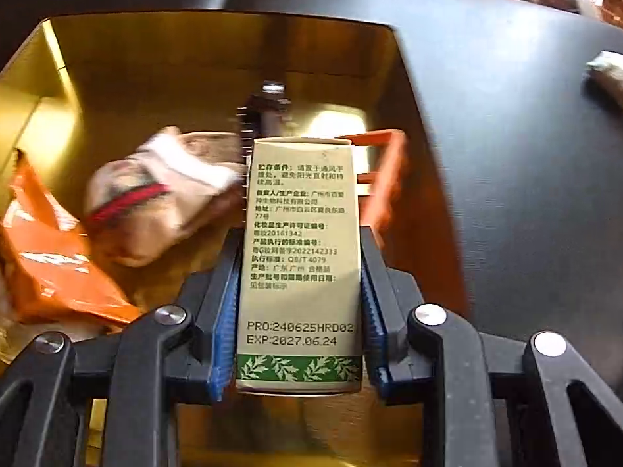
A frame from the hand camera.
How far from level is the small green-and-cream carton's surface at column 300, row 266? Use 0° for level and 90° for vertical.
10°
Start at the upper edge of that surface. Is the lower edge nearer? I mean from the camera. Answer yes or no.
yes
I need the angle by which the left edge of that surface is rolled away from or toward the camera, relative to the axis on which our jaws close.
toward the camera by 1°
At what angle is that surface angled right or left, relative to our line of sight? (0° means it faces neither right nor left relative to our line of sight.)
right by 2°
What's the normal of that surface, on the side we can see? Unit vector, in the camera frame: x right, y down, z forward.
[0.06, -0.33, -0.94]
